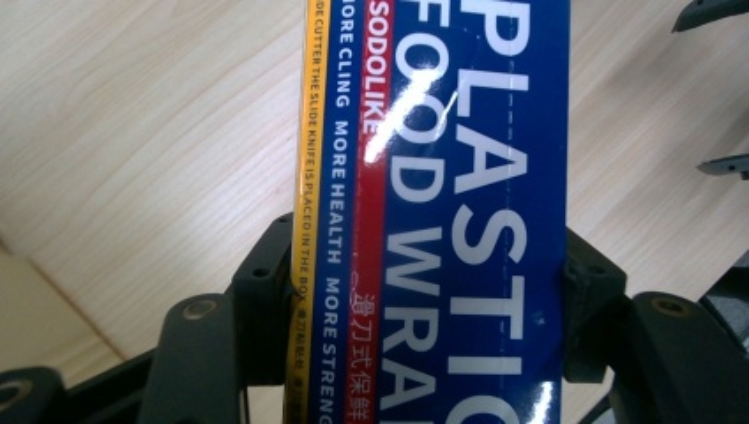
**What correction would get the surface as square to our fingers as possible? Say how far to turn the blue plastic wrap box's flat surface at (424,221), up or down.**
Turn it 22° down.

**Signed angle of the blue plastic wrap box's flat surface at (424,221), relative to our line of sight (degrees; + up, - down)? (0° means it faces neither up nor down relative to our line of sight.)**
3

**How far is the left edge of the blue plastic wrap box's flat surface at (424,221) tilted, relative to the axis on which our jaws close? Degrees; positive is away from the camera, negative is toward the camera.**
-1

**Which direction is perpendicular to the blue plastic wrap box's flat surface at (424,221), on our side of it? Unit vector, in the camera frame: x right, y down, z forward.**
(0.02, -0.08, -1.00)

